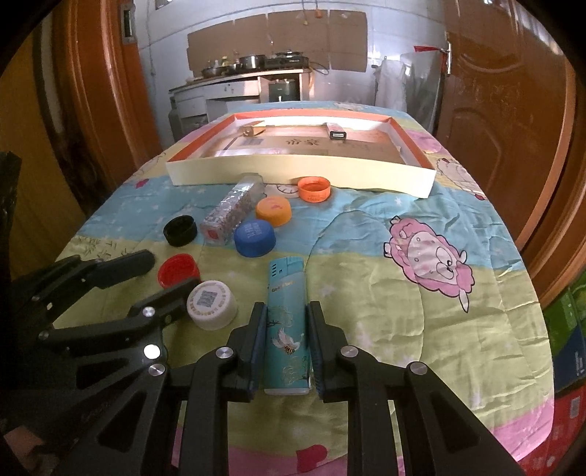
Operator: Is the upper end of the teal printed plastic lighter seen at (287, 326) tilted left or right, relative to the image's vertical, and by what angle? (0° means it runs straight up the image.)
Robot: 0 degrees
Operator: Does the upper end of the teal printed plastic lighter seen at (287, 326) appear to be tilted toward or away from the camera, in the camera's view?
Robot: away
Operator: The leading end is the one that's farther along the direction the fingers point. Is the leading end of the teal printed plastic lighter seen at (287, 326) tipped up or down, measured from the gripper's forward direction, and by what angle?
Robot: 33 degrees up
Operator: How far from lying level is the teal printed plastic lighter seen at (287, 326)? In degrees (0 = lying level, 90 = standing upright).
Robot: 1 degree
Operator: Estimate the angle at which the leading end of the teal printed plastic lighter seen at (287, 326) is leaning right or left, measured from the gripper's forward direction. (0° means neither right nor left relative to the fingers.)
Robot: 1 degree left
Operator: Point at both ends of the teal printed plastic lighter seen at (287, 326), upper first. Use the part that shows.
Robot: (286, 256) and (288, 395)
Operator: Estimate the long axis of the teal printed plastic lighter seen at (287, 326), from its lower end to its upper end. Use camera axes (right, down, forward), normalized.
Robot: x=-0.02, y=-0.70, z=0.71
